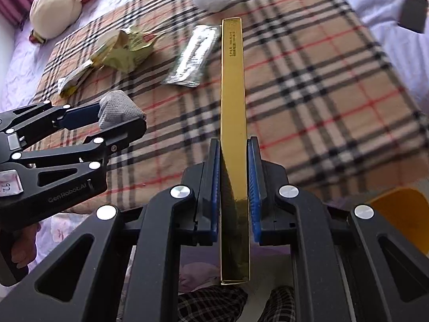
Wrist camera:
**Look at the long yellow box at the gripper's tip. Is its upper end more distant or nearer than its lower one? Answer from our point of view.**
More distant.

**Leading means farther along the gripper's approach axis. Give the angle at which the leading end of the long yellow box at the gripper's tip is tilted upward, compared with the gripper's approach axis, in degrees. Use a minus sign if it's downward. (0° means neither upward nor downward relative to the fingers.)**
43

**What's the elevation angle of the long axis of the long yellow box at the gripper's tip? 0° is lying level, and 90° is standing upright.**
4 deg.

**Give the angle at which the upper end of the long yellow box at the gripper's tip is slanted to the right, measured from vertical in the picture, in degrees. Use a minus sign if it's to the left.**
-1

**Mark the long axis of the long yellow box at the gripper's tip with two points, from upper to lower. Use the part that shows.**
(233, 18) and (237, 284)

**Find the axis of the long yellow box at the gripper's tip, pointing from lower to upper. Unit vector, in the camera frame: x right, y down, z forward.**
(0.02, -0.97, 0.23)

